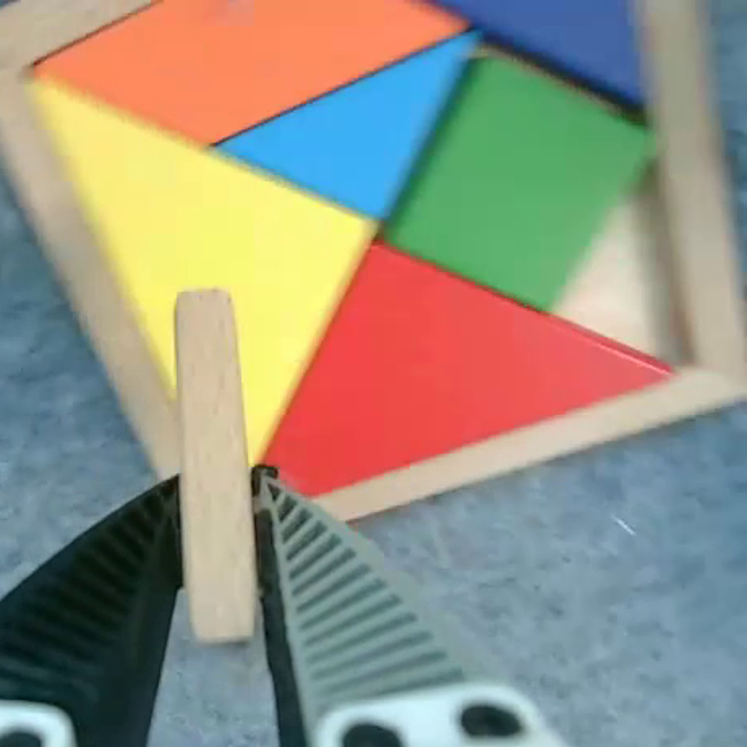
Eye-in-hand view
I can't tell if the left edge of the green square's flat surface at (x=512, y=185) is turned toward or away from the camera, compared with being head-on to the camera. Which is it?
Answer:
Toward
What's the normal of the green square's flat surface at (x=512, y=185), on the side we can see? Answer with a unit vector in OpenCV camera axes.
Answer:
[0.11, 0.35, -0.93]
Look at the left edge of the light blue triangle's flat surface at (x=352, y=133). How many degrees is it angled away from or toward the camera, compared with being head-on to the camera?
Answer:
Toward by 3 degrees
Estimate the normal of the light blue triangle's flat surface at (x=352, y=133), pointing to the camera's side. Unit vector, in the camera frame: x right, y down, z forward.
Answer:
[0.09, 0.35, -0.93]
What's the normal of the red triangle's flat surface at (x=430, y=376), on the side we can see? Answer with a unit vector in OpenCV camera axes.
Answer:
[0.11, 0.38, -0.92]
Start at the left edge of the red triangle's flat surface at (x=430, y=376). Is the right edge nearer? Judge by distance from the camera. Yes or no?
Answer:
No
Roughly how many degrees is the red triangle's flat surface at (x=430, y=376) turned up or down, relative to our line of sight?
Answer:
Down by 23 degrees
